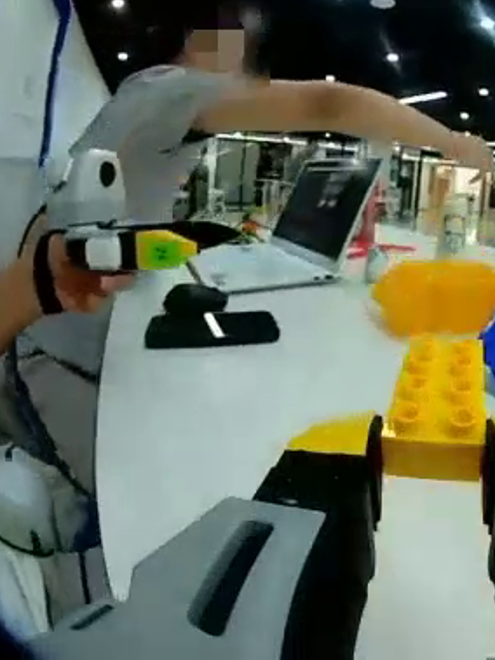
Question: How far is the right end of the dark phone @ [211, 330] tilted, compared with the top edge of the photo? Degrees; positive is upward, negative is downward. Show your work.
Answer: Ends: right [278, 324]; left [144, 333]
Result: 4

